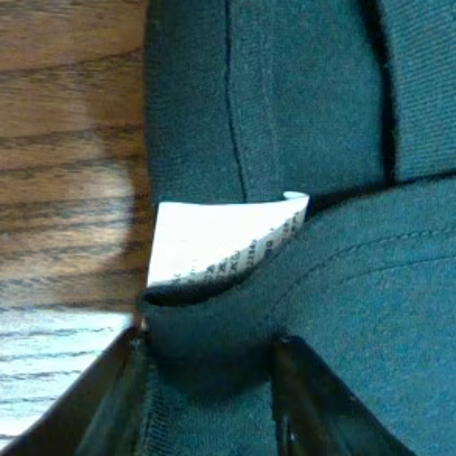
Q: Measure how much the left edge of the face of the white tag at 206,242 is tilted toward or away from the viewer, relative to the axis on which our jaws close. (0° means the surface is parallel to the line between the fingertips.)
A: 11° toward
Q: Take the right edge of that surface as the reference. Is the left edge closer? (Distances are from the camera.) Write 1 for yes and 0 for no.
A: 1
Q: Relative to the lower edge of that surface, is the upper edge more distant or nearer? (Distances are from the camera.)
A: nearer
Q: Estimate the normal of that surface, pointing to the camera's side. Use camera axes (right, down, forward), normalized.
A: [0.20, 0.39, -0.90]
